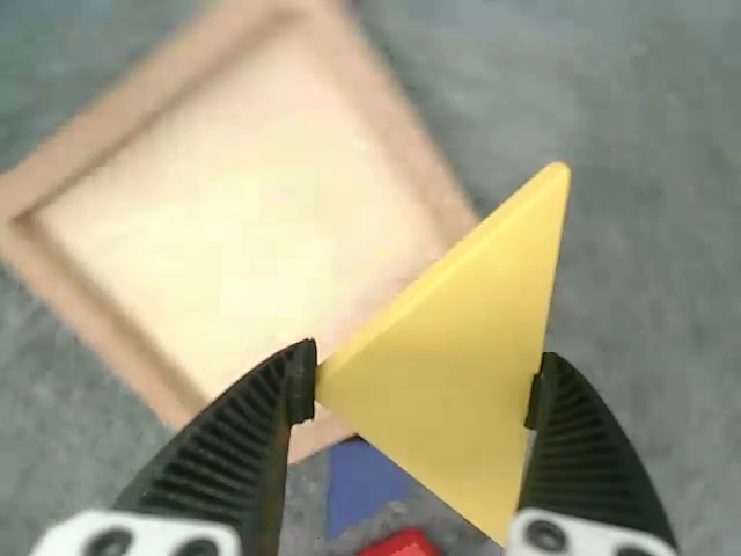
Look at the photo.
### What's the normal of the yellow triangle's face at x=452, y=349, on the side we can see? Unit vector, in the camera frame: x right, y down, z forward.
(0.08, 0.44, -0.89)

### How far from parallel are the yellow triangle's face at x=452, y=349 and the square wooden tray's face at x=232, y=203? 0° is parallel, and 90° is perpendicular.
6 deg.

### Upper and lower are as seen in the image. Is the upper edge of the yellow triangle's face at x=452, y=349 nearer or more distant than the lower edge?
Nearer.

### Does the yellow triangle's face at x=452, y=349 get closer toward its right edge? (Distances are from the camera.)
No.

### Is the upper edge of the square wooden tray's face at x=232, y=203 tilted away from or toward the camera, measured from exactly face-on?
Toward.

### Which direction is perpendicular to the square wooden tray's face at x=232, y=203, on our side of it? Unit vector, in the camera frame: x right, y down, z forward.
(0.02, 0.37, -0.93)

